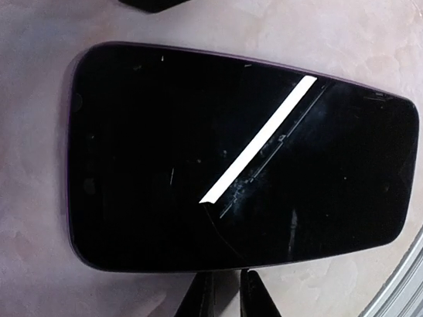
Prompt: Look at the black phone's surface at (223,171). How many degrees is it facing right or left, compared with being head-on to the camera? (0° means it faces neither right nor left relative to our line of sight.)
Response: 16 degrees right

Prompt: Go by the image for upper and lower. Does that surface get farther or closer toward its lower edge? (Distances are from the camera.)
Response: farther

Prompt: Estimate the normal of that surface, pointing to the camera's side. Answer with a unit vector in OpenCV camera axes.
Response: x=0.22, y=0.11, z=-0.97

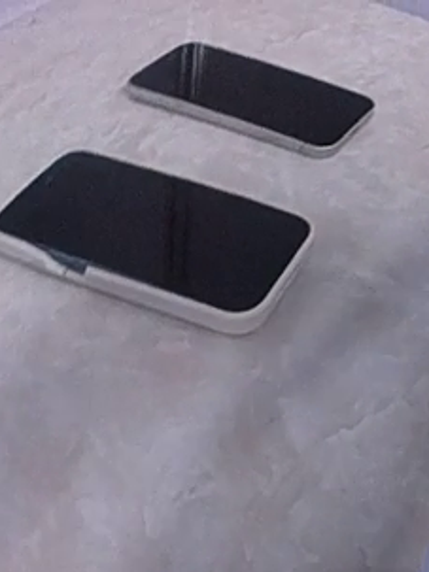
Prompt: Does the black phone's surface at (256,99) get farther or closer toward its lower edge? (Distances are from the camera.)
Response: closer

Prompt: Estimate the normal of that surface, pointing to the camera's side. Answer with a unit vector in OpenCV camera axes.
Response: x=-0.04, y=-0.69, z=-0.72

